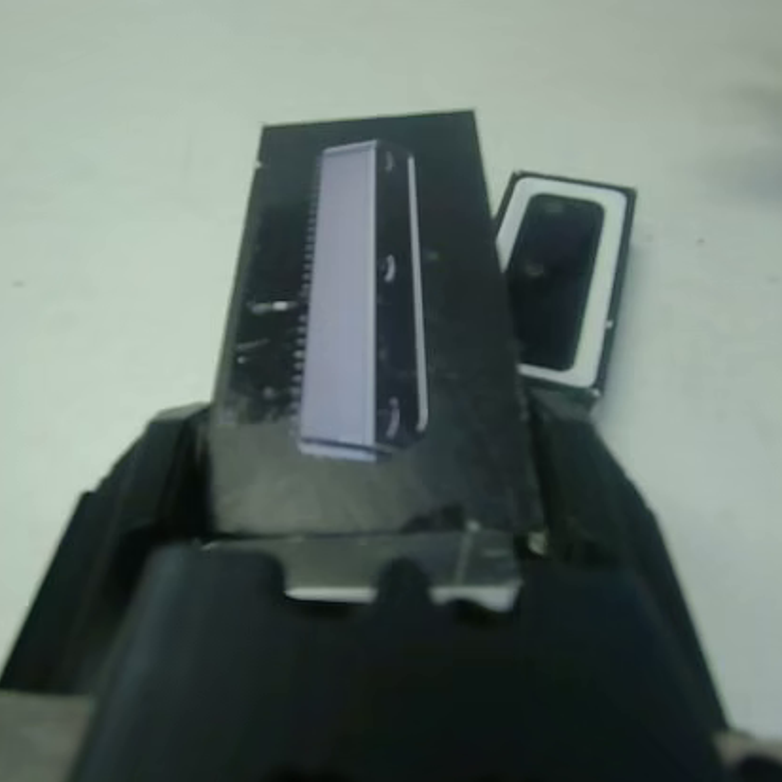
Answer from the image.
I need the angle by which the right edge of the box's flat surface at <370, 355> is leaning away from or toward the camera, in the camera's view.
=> toward by 6°
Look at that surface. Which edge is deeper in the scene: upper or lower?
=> upper
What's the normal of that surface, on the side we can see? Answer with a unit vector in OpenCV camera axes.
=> [-0.04, -0.60, -0.80]
